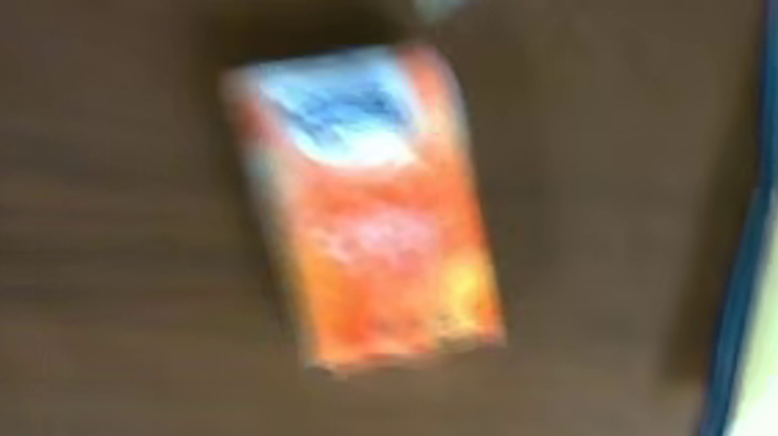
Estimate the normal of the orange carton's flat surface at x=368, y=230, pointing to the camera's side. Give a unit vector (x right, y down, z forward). [-0.05, -0.03, -1.00]
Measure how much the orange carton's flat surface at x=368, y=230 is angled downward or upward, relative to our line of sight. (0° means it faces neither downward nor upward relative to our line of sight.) Upward by 1°.
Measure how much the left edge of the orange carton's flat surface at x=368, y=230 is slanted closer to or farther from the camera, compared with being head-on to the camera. Farther from the camera by 4°.
